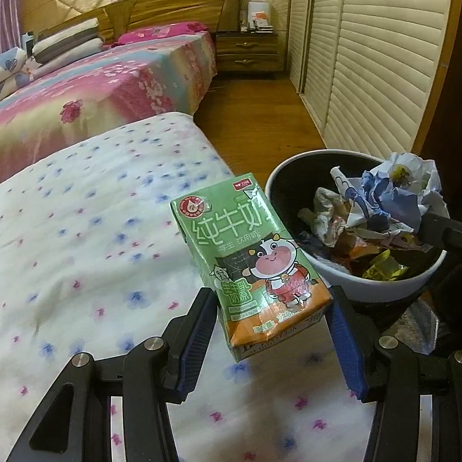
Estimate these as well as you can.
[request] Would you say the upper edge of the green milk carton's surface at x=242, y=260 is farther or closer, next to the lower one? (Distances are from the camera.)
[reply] farther
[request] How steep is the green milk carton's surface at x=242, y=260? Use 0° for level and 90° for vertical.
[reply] 8 degrees
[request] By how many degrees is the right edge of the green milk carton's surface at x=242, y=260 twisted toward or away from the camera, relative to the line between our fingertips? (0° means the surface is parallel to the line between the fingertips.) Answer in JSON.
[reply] {"direction": "none", "degrees": 0}
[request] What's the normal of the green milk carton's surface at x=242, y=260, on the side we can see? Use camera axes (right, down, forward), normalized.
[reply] (-0.11, -0.57, -0.82)
